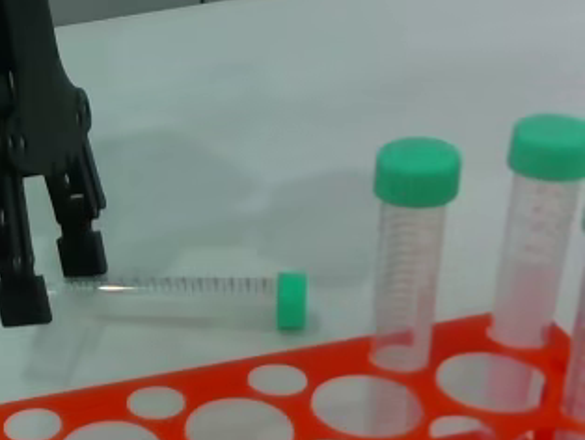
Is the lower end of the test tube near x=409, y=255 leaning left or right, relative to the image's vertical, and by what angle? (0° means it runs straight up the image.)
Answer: 4 degrees left.
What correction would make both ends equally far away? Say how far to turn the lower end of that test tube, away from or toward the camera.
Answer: Turn it 34 degrees toward the camera.
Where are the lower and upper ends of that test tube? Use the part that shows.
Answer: x=400, y=371 and x=418, y=138
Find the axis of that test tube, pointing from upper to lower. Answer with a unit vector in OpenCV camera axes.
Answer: [0.00, 0.85, 0.53]
